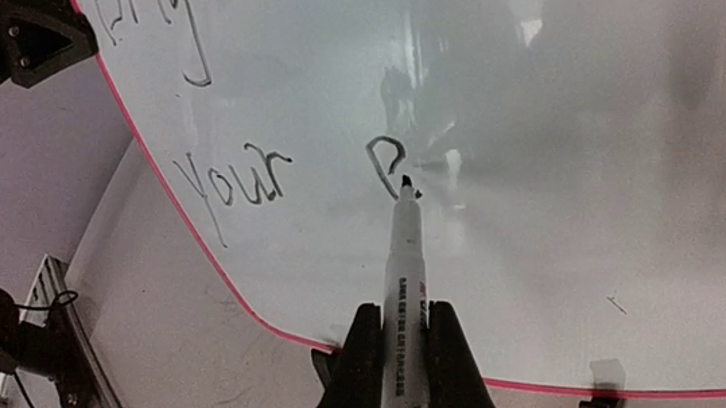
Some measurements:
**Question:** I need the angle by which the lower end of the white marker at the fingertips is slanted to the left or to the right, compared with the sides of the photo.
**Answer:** 1 deg to the left

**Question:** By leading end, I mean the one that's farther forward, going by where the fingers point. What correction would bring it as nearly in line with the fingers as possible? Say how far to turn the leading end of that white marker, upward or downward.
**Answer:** turn it 12 deg upward

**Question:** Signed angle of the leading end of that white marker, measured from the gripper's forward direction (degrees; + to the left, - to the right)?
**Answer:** -1

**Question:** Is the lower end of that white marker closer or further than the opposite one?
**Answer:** closer

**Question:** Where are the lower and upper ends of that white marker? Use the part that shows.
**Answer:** [403, 407] and [408, 177]

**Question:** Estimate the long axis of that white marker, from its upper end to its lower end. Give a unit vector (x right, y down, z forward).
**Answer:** [-0.10, 0.49, -0.87]

